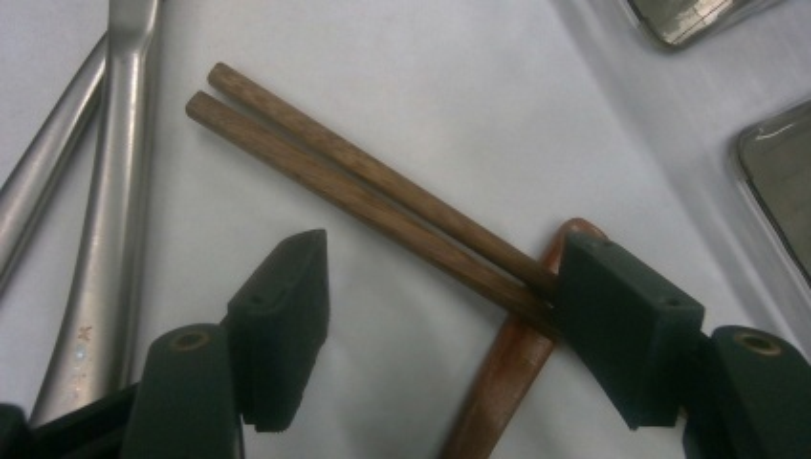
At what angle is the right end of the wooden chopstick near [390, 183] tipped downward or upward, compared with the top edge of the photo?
down by 32 degrees
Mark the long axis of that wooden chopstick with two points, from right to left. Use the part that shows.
[555, 287] and [212, 70]
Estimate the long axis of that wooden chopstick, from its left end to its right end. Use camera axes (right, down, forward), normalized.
[0.84, 0.54, -0.02]
